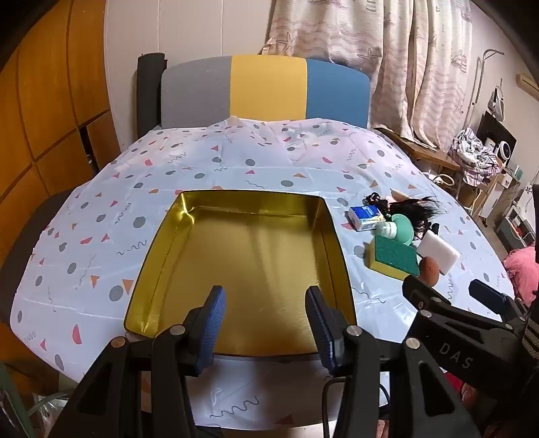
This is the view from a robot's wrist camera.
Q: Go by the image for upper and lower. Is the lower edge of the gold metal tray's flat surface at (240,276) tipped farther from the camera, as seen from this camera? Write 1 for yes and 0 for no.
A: 0
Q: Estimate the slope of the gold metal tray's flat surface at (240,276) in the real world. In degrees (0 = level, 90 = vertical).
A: 1°.
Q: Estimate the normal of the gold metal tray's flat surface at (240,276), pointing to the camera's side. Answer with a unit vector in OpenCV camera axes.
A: [0.06, -0.74, -0.67]
